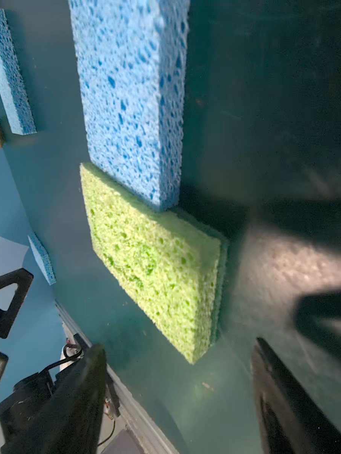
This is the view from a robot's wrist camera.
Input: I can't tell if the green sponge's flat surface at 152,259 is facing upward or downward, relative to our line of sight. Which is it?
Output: down
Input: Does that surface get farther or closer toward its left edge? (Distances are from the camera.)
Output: farther
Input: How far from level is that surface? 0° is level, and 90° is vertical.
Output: 1°
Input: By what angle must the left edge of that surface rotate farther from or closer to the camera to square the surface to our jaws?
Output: turn it 49° closer to the camera
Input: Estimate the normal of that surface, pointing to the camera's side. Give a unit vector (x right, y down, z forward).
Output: [-0.76, 0.35, -0.55]
